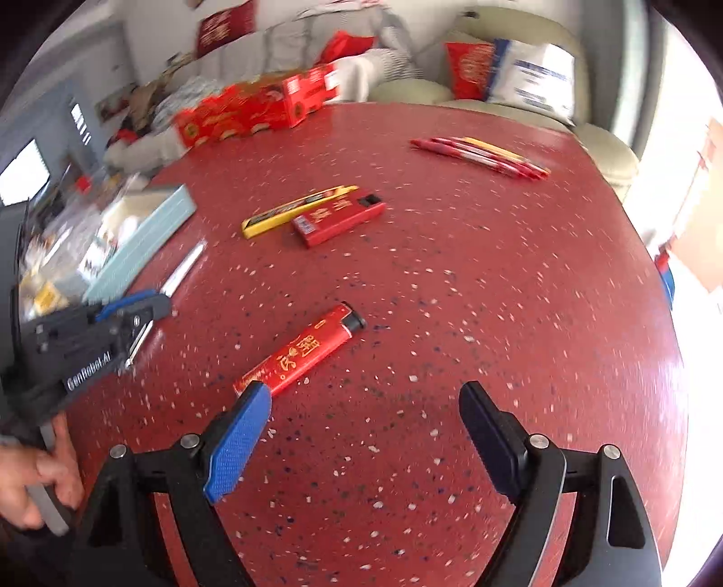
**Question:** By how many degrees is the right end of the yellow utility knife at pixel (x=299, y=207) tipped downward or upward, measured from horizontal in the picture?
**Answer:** up by 22 degrees

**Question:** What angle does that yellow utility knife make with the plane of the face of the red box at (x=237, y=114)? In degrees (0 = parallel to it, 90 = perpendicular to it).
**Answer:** 41 degrees

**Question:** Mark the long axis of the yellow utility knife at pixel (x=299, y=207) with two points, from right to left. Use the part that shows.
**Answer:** (x=357, y=185) and (x=242, y=232)

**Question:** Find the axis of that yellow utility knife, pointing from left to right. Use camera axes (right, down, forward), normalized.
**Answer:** (0.89, -0.42, 0.19)

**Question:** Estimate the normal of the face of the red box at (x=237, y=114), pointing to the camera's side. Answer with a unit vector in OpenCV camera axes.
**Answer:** (-0.25, 0.80, -0.55)

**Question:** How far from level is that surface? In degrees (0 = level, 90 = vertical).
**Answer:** 88 degrees

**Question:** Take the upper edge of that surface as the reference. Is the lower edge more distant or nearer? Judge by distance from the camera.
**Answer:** more distant

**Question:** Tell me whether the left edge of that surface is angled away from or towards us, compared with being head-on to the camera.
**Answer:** away

